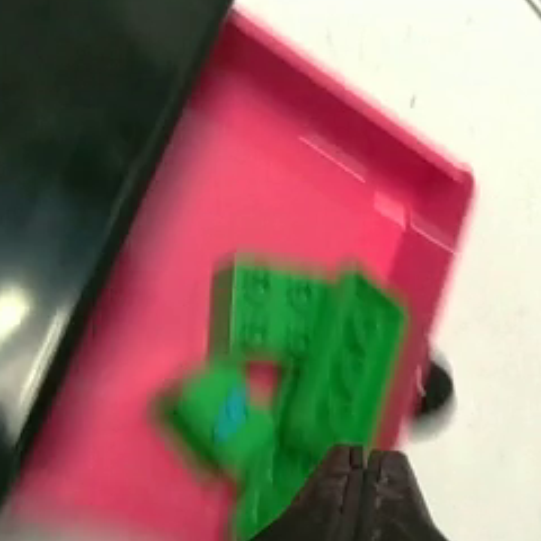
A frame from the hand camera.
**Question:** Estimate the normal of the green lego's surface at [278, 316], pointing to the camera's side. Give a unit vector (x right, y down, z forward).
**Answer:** x=0.40, y=-0.25, z=-0.88

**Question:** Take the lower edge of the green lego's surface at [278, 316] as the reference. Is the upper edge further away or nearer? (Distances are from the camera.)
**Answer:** further away

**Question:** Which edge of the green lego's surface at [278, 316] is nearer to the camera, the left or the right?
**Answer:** left

